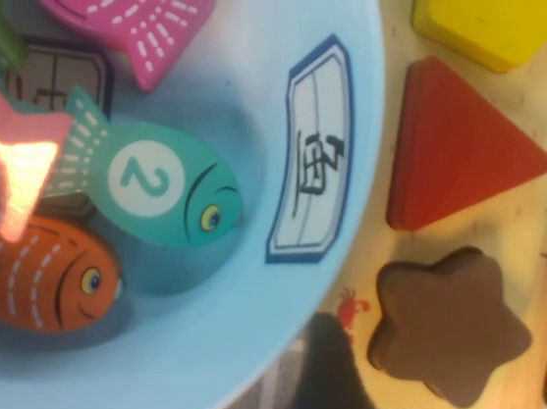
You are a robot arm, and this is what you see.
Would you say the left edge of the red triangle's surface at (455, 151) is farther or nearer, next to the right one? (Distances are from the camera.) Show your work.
Normal (right, down, forward): [0.16, 0.08, -0.98]
Result: nearer
